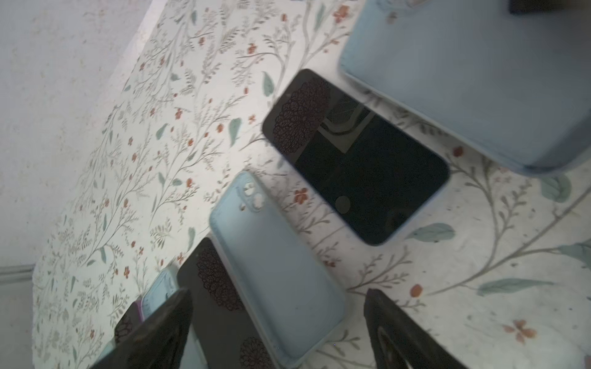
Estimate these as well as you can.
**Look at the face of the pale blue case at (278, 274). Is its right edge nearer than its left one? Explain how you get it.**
Normal (right, down, forward): (-0.44, -0.18, -0.88)
Result: yes

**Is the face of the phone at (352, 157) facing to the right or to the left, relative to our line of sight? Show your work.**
Normal (right, down, forward): (-0.42, -0.17, -0.89)
Result: to the left

